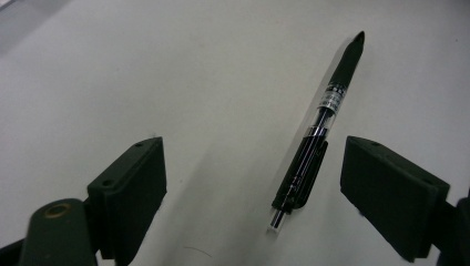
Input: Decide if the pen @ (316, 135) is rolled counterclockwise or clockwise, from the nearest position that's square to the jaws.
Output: CW.
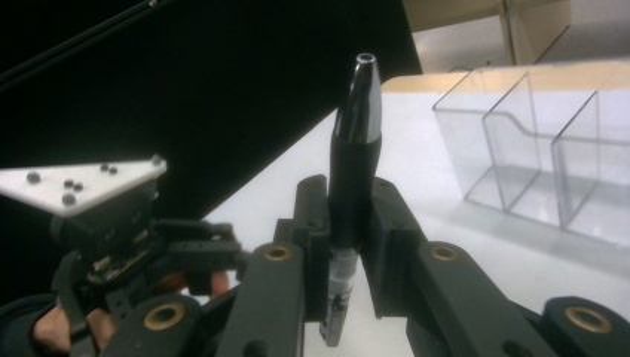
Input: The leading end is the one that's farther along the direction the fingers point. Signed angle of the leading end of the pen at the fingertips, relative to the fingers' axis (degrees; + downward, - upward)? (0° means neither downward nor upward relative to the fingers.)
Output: 73
